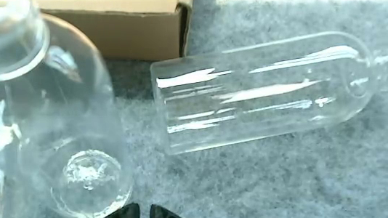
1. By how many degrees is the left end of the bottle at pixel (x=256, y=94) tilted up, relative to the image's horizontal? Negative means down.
-13
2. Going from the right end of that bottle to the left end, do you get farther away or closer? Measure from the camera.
closer
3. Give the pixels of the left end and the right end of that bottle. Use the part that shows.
(x=157, y=117) and (x=377, y=65)
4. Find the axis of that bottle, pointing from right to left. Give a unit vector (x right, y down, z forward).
[-0.96, 0.22, -0.14]
